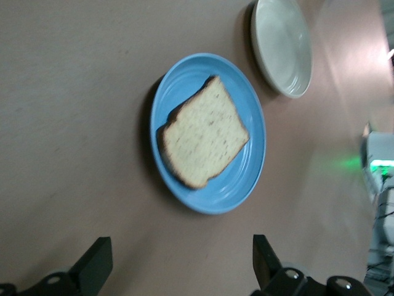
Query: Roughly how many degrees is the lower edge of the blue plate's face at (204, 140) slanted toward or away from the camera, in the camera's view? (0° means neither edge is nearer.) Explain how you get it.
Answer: Normal (right, down, forward): (0.62, -0.03, -0.78)
Result: Toward the camera by 4 degrees.
